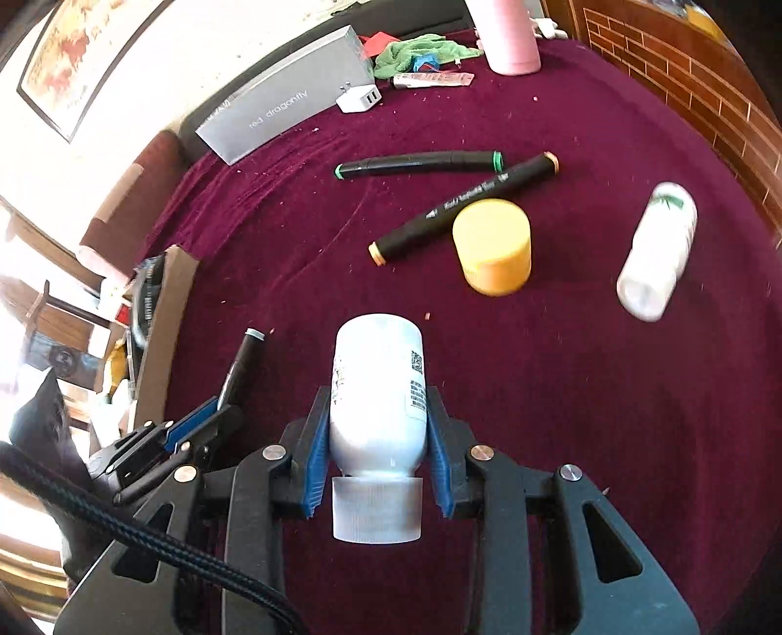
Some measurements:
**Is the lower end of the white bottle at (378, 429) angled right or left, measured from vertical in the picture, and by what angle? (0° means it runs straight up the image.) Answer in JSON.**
{"direction": "right", "degrees": 1}

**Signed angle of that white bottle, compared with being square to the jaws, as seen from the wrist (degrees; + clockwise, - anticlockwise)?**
-2

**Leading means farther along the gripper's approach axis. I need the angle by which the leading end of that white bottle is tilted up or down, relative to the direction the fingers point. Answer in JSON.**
{"direction": "up", "degrees": 49}

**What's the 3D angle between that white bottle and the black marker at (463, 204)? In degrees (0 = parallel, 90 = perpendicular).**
71 degrees.

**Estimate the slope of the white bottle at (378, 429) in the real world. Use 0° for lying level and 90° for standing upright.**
0 degrees.

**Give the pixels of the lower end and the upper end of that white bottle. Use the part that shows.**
(380, 543) and (375, 314)

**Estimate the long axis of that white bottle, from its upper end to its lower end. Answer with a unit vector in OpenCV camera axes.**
[0.04, 0.89, -0.45]

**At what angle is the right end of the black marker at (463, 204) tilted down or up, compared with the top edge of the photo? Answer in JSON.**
{"direction": "up", "degrees": 29}

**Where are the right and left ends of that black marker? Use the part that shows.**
(556, 156) and (372, 257)

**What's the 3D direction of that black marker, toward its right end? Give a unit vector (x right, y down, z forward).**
[0.86, -0.49, -0.17]

